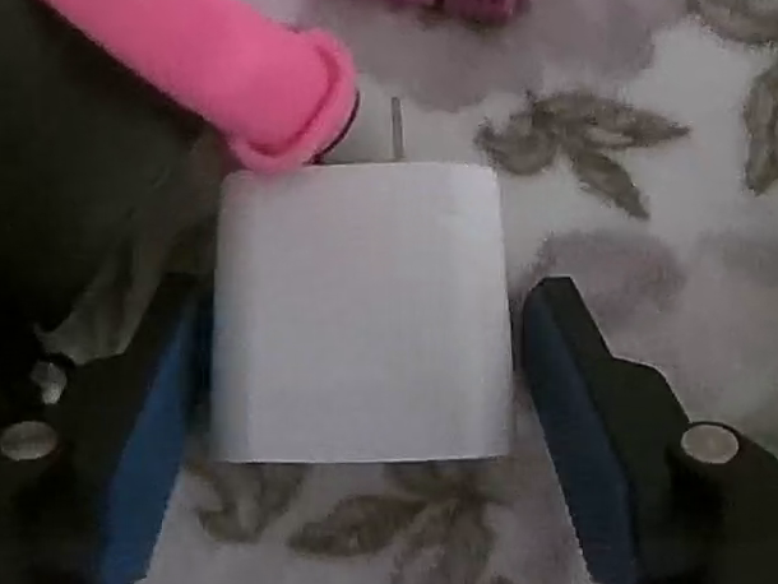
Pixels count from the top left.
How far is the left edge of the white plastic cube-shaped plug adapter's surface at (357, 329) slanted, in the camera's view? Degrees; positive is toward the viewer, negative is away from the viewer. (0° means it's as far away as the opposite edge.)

-2

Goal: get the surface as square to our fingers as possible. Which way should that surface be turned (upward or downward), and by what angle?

turn it downward by 36°

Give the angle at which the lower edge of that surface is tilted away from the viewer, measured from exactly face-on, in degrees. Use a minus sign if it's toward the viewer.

-4

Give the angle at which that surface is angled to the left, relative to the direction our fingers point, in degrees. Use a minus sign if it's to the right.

2

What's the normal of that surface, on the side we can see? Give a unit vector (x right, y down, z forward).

(0.01, -0.11, -0.99)

